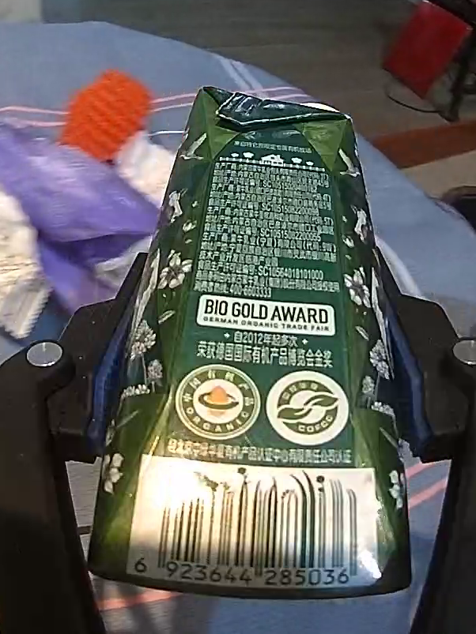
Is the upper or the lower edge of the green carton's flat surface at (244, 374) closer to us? The lower edge.
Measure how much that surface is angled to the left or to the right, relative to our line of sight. 6° to the right.
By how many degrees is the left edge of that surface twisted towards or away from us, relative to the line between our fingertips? 6° towards us.
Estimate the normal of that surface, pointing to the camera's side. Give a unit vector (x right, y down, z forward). (0.09, -0.44, -0.89)
